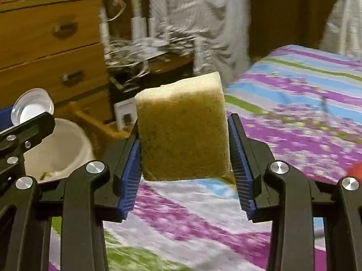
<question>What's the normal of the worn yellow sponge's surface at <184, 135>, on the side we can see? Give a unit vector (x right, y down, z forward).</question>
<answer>[-0.14, 0.15, -0.98]</answer>
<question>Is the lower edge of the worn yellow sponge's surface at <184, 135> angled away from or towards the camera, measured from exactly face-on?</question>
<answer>Away from the camera.</answer>
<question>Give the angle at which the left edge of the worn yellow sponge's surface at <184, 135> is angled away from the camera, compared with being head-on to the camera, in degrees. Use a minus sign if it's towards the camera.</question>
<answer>7</answer>
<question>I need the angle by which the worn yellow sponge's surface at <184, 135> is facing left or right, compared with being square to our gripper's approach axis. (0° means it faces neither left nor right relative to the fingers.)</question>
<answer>7 deg left.</answer>
